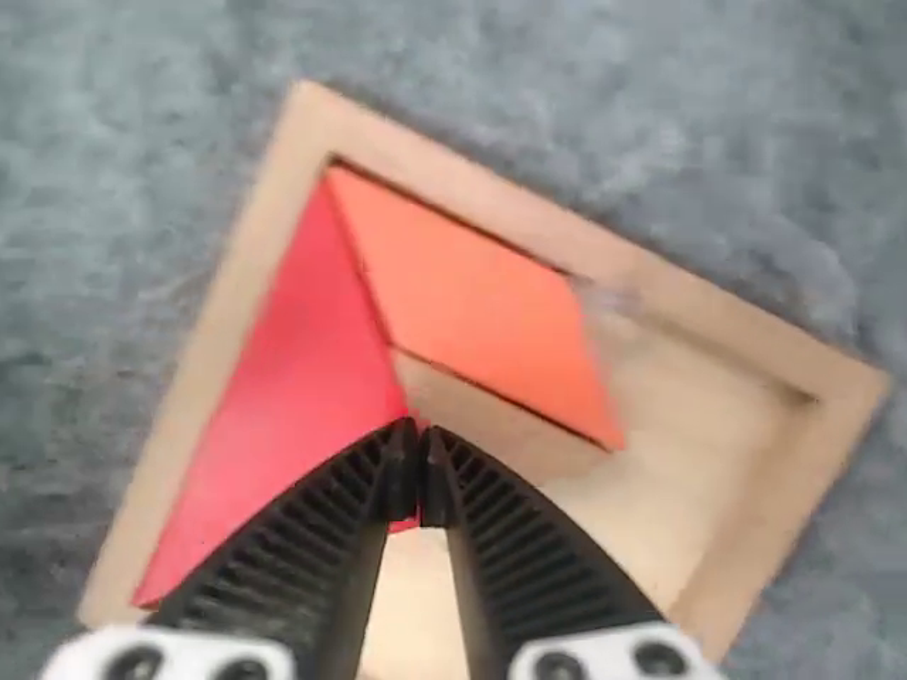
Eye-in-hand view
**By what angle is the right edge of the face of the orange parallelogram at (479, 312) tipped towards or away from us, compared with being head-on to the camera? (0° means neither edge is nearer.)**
2 degrees away

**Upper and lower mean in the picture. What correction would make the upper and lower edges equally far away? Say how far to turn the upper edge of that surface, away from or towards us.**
turn it 8 degrees away from us

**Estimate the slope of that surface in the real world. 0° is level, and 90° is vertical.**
2 degrees

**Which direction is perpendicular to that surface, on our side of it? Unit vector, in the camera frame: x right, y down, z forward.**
(0.00, 0.18, -0.98)

